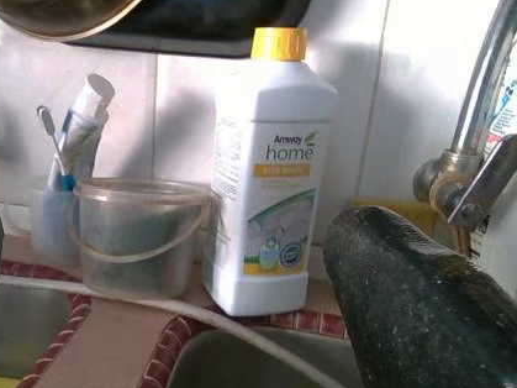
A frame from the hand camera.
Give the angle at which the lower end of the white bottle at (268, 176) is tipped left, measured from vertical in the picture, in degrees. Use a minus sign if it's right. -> 7
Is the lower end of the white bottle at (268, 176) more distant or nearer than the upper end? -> more distant
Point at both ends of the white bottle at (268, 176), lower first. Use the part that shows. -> (251, 318) and (285, 28)
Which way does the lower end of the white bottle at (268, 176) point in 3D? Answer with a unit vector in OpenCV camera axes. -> [-0.10, 0.97, 0.23]
